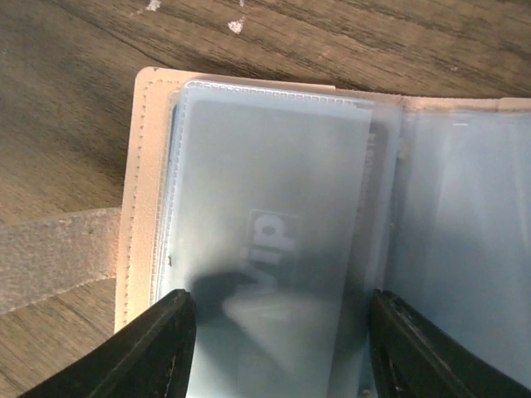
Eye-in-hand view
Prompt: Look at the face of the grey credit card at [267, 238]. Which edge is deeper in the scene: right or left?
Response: left

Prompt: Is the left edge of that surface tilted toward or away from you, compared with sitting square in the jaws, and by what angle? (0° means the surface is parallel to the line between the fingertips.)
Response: away by 7°

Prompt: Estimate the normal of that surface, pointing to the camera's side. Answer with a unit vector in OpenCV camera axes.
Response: x=-0.18, y=0.06, z=-0.98

